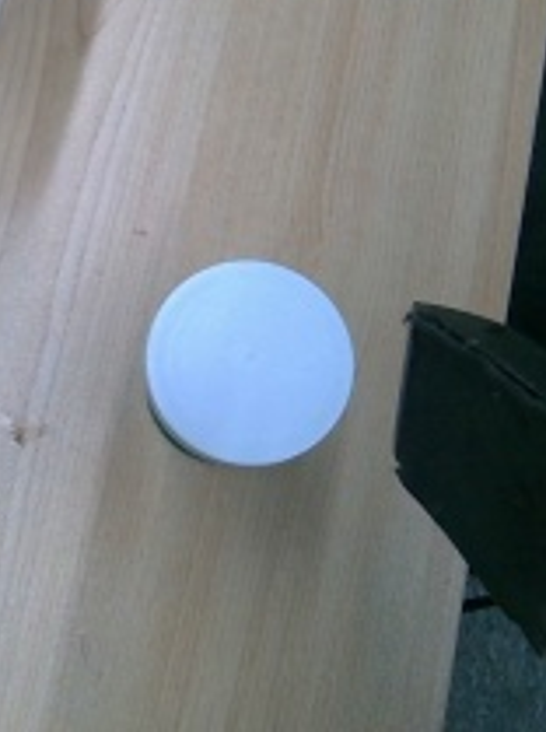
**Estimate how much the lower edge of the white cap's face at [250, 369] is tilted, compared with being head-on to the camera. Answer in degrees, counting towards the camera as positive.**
9

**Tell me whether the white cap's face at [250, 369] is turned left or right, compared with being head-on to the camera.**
Right

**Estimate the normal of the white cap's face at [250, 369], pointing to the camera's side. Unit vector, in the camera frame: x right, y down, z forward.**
[0.17, -0.17, -0.97]

